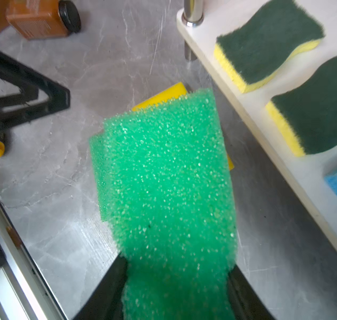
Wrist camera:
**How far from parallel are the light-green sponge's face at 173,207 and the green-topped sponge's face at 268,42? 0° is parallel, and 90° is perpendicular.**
3°

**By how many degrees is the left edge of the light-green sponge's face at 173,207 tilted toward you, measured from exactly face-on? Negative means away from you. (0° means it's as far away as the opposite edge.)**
-9

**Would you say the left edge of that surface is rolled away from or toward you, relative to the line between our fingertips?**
Away

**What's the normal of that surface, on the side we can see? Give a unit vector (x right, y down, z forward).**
(-0.18, -0.22, -0.96)

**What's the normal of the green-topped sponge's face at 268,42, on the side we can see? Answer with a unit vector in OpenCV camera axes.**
(-0.13, -0.25, -0.96)

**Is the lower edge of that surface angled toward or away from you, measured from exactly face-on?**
Toward

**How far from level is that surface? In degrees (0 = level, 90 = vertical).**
2°

